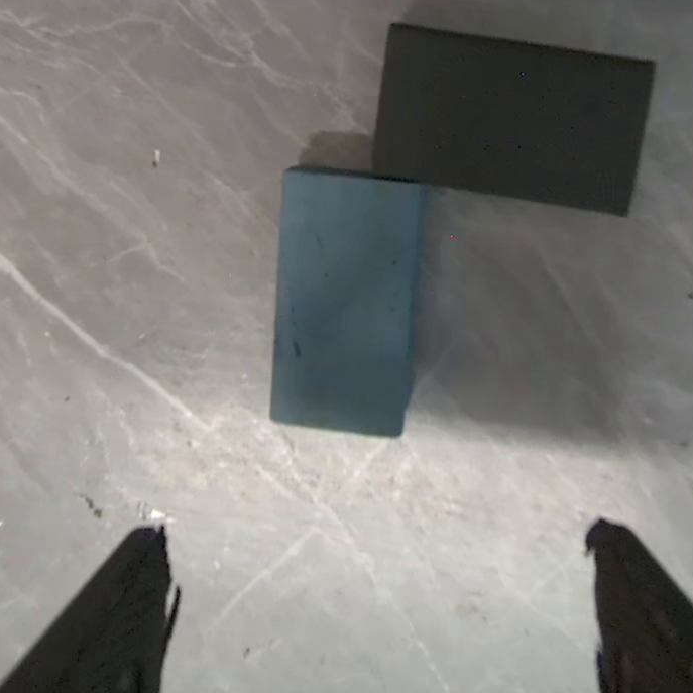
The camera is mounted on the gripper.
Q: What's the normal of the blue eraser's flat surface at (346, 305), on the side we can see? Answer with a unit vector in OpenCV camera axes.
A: (-0.16, 0.34, -0.93)
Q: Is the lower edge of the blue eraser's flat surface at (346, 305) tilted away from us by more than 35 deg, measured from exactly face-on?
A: No
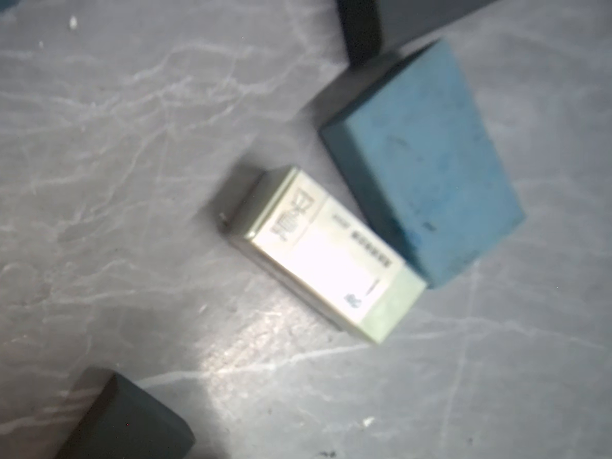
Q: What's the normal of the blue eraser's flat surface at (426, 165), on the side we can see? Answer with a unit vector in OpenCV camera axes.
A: (0.54, 0.05, -0.84)
